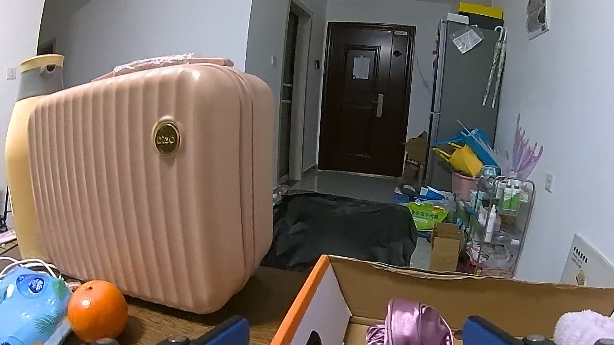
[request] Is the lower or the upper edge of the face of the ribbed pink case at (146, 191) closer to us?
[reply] Upper.
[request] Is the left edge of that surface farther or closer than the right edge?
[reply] Farther.
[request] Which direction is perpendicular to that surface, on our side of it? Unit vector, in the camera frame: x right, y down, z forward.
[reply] x=-0.24, y=0.19, z=-0.95
